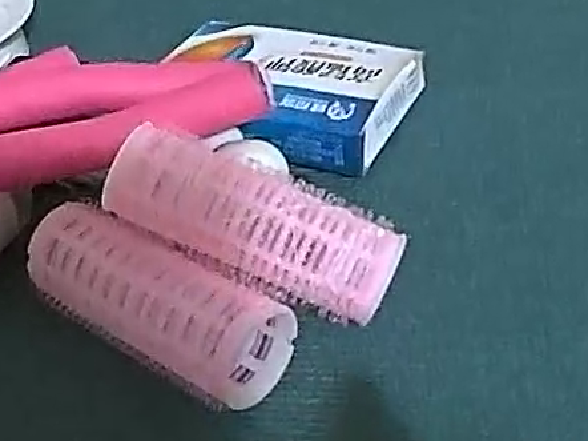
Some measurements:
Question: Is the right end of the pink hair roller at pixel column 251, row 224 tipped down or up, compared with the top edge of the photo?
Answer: down

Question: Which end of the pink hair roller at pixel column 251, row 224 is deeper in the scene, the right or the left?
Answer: left

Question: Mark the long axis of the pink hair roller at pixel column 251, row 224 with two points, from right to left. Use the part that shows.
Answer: column 389, row 285 and column 112, row 162

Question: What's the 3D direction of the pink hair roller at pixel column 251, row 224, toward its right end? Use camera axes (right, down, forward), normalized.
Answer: (0.91, 0.40, -0.10)

